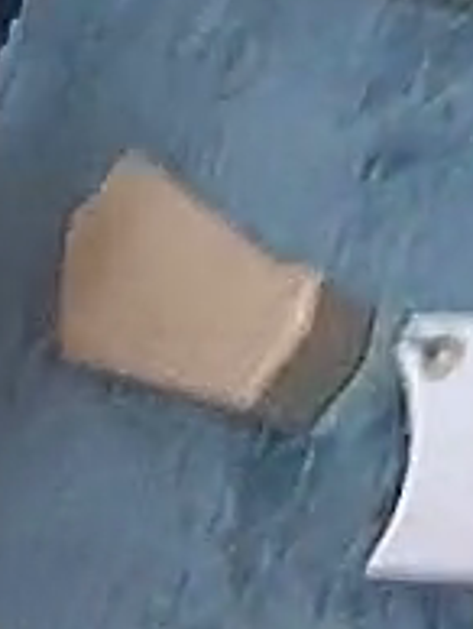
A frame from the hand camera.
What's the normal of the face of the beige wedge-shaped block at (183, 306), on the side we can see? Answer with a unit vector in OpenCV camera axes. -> (-0.48, -0.26, -0.84)
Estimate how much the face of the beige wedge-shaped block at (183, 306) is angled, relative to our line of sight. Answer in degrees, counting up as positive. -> 18
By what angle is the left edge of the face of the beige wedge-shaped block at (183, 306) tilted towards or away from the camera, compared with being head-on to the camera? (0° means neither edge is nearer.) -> away by 31°
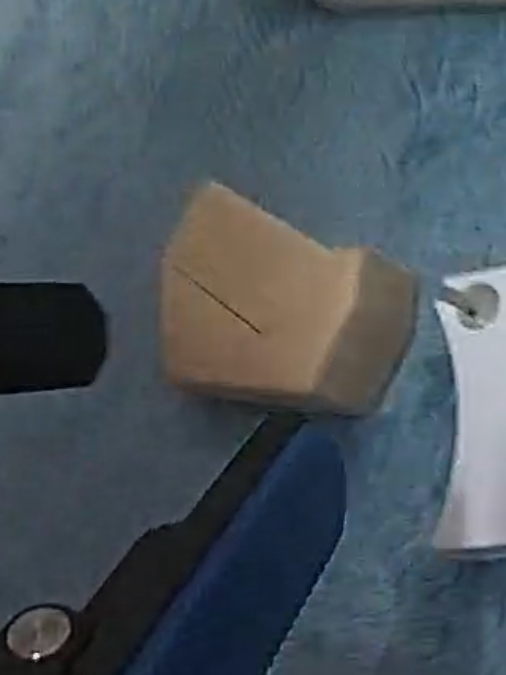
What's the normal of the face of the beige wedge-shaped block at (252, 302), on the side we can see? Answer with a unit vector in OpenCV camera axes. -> (-0.62, -0.26, -0.74)
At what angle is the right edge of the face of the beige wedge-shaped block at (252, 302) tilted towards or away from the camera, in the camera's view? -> towards by 40°
